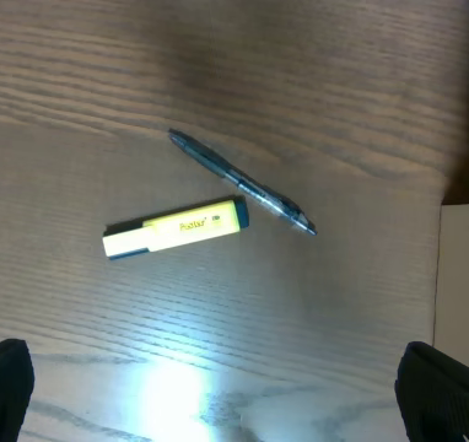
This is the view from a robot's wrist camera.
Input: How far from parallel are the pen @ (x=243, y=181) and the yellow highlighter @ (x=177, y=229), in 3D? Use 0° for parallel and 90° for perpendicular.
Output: 47°
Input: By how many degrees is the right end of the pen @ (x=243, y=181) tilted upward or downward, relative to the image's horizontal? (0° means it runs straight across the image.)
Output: down by 34°
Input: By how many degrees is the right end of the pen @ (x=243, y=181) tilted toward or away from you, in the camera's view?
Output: away by 1°
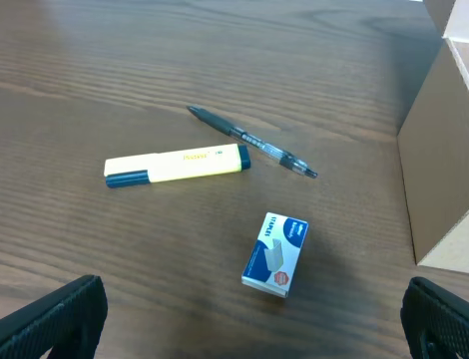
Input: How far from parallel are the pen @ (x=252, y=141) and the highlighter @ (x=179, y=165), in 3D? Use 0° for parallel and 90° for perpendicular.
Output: 47°
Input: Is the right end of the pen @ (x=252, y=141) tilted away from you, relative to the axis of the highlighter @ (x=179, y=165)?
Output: no
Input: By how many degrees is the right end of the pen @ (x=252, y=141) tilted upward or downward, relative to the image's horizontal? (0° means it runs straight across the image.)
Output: down by 28°
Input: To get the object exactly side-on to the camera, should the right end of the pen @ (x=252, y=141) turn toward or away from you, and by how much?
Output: turn it away from me by 25°
